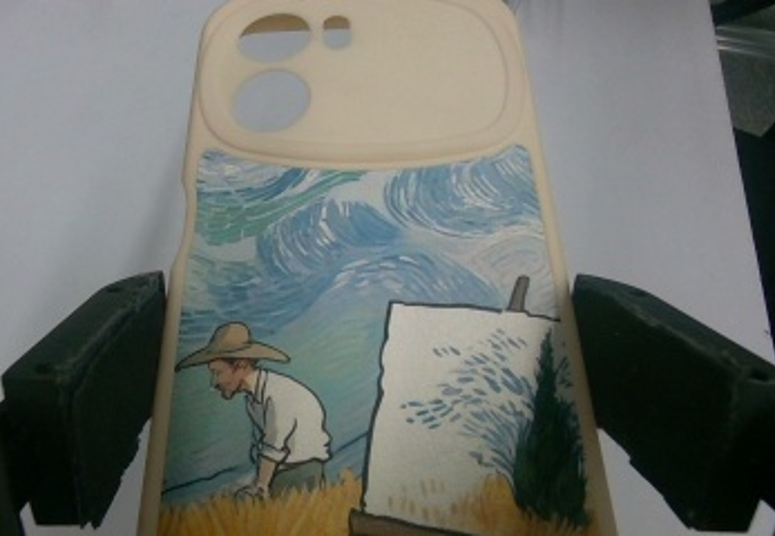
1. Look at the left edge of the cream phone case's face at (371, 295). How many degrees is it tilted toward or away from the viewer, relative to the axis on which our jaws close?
away by 1°
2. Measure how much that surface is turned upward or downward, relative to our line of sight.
up by 20°
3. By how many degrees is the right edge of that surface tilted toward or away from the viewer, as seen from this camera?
away by 5°
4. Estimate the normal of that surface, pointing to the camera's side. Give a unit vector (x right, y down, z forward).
(0.11, -0.39, -0.92)
